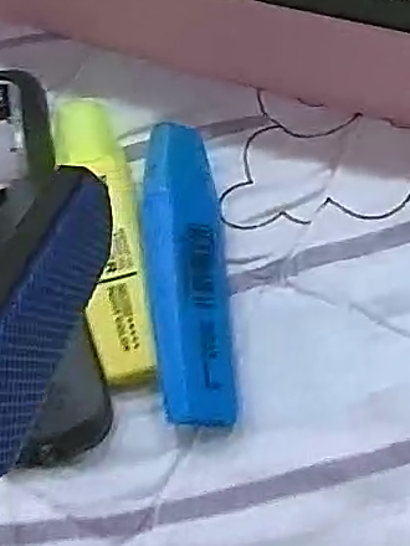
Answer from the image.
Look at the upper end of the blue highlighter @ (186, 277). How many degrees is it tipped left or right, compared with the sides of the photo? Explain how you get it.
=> Ends: upper (170, 123); lower (207, 429)
Result: Left by 7°
